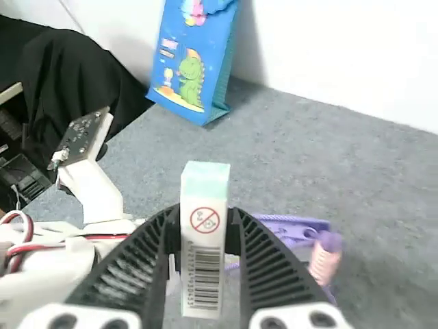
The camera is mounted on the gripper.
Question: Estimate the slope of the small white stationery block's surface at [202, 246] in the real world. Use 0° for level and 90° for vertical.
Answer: 68°

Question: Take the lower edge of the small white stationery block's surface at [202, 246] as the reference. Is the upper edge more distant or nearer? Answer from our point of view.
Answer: Nearer

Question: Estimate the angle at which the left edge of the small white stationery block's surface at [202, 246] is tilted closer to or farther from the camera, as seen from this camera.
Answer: Farther by 5°

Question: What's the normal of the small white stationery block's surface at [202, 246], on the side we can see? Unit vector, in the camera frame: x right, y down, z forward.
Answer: (-0.03, 0.39, -0.92)

